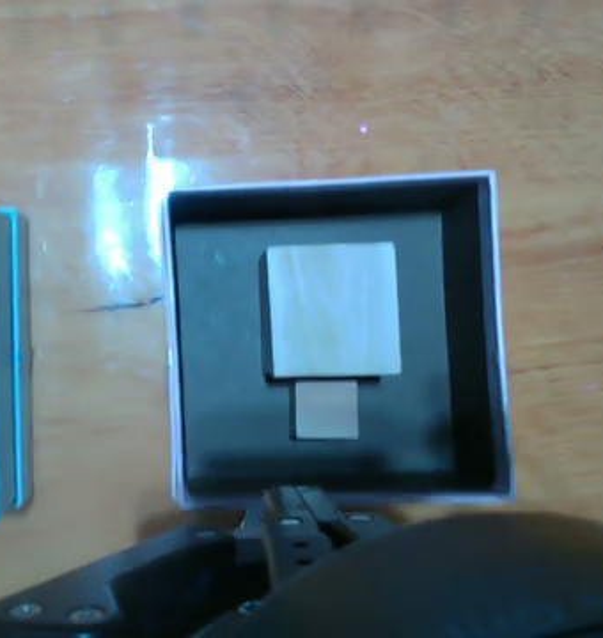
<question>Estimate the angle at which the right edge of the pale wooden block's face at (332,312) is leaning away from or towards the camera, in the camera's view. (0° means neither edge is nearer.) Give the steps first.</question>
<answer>Normal (right, down, forward): [0.07, 0.04, -1.00]
Result: Away by 6°</answer>
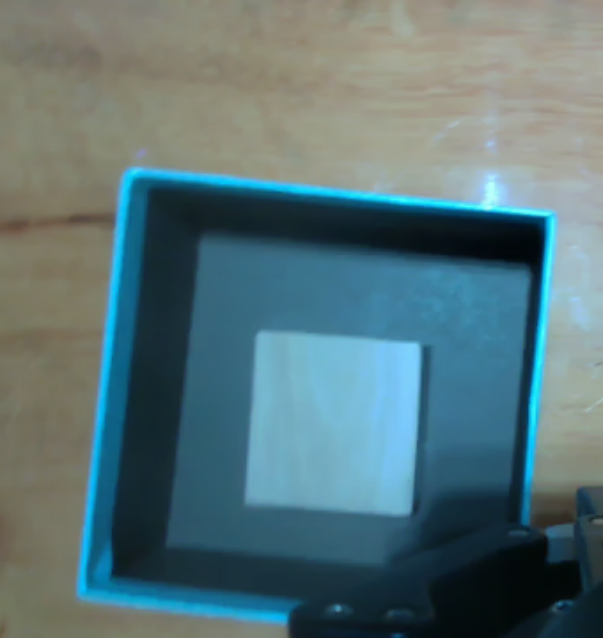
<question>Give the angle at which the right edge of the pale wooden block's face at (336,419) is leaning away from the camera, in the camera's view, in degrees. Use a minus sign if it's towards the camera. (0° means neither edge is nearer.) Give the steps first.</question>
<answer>Normal (right, down, forward): [-0.22, -0.05, -0.98]
Result: -10</answer>
